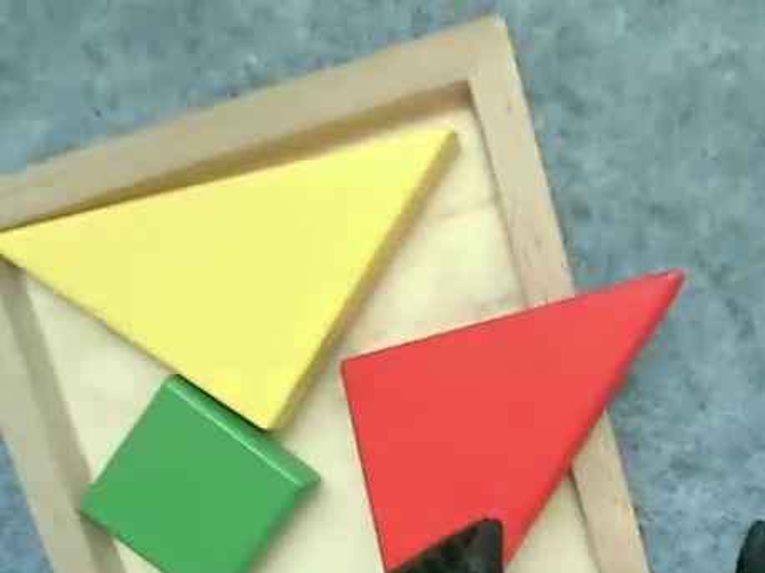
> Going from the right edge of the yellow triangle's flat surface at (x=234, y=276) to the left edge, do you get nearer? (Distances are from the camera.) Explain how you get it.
Normal (right, down, forward): [-0.29, -0.04, -0.96]
Result: No.
